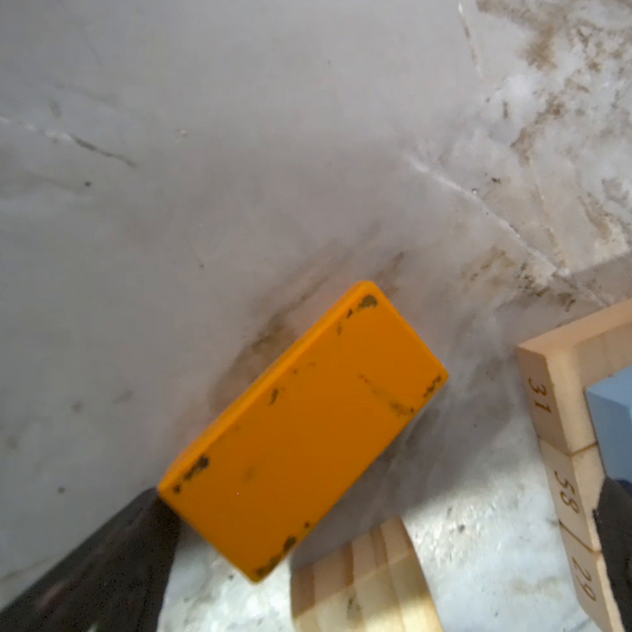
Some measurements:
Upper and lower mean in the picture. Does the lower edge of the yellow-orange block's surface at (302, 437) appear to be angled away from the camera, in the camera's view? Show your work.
Normal (right, down, forward): x=0.09, y=0.13, z=-0.99
Result: yes
